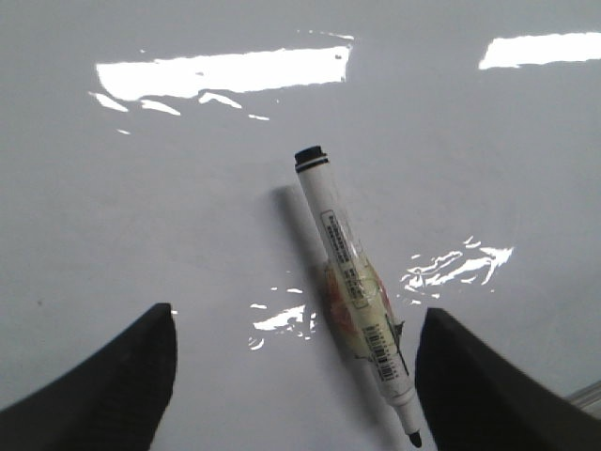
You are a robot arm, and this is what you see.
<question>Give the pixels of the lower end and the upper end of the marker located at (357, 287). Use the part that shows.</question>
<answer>(419, 446) and (305, 149)</answer>
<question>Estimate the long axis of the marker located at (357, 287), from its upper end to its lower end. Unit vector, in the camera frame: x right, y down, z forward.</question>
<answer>[0.35, 0.93, -0.05]</answer>
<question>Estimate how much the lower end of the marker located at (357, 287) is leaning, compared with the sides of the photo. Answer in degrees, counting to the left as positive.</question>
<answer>-21</answer>
